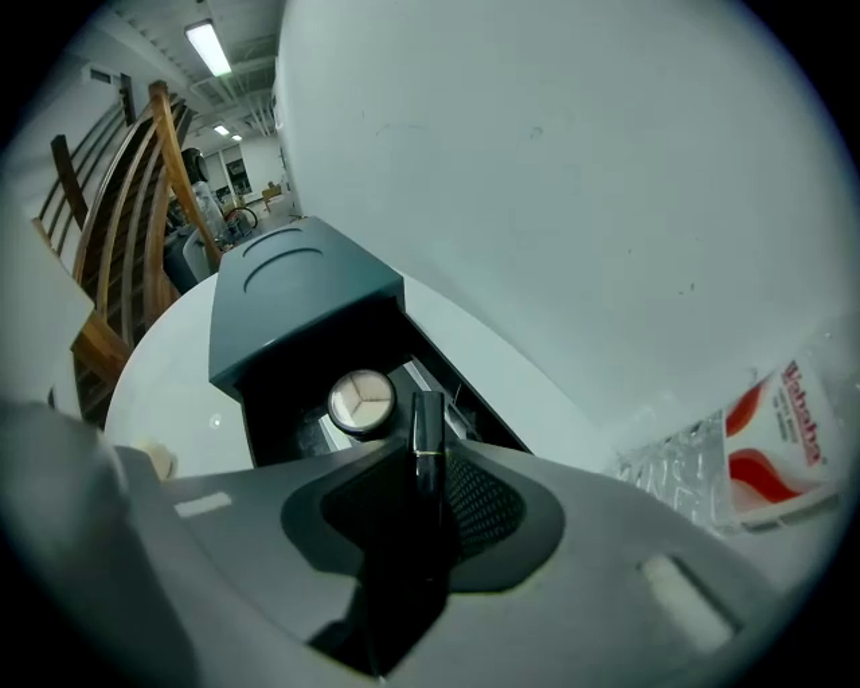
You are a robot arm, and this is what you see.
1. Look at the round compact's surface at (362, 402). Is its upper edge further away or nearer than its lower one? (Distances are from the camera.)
Further away.
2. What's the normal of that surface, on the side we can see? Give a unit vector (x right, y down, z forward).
x=0.02, y=-0.62, z=-0.79
